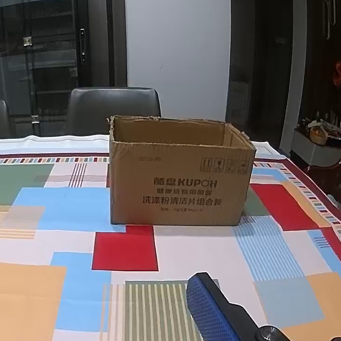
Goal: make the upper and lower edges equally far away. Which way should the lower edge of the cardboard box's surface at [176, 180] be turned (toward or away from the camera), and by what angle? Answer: turn it 29 degrees toward the camera
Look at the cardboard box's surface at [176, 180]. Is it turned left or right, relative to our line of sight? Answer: right
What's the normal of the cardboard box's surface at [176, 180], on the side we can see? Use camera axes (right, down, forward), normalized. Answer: (0.13, 0.46, -0.88)
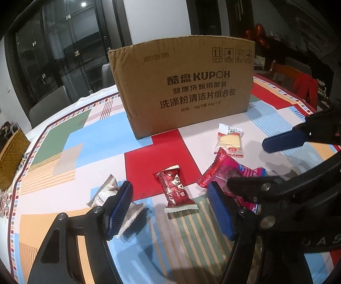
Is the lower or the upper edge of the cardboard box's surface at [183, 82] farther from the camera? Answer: lower
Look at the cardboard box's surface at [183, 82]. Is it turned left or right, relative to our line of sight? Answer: right
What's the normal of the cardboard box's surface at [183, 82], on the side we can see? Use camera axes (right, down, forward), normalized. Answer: (0.25, 0.65, -0.71)
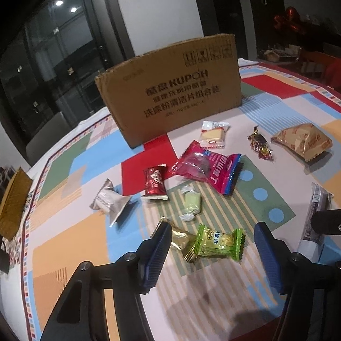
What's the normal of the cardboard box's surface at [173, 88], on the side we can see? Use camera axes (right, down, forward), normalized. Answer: (0.22, 0.66, -0.72)
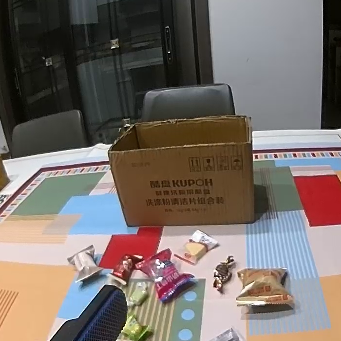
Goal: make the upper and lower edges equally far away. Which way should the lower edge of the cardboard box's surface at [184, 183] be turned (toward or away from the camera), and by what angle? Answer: turn it 31 degrees toward the camera
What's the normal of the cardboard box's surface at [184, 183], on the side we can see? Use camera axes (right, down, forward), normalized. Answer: (-0.22, 0.47, -0.86)
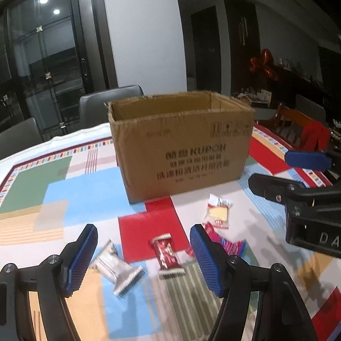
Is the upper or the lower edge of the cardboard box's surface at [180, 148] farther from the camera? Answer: lower
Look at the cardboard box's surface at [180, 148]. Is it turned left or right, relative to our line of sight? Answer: right
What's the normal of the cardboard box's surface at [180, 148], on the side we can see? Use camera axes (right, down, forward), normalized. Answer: (0.29, 0.59, -0.75)
